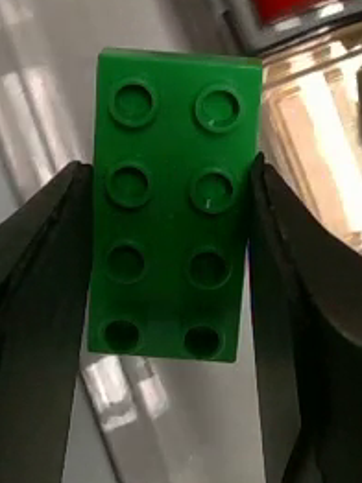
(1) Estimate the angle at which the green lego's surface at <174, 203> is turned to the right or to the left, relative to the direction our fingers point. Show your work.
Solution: Normal (right, down, forward): x=-0.03, y=0.28, z=-0.96
Fingers: x=0.02, y=-0.88, z=0.47
Result: 0°
